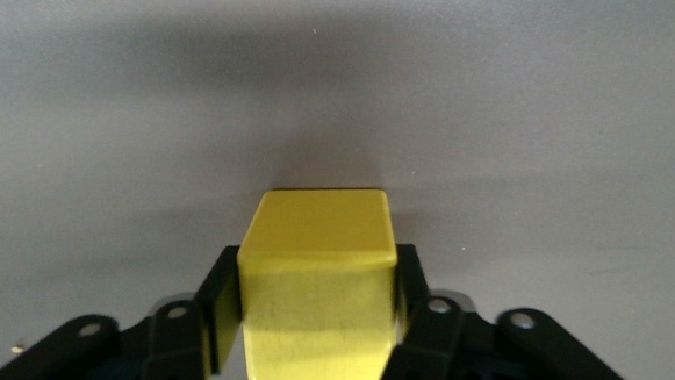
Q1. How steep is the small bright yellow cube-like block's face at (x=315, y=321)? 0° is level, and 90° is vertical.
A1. 3 deg

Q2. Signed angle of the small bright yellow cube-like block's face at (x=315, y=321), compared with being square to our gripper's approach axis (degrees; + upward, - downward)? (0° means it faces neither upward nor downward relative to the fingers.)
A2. -3

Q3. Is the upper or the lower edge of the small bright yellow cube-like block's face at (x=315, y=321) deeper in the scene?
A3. Lower

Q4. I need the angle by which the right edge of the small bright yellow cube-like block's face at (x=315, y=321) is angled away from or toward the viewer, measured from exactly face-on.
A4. 5 deg toward

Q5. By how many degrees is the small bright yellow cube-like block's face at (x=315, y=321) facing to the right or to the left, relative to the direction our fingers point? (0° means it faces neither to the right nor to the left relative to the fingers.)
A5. 1 deg left

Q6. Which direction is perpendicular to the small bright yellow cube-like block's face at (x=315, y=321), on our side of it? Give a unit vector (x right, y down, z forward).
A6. [-0.03, 0.35, -0.94]

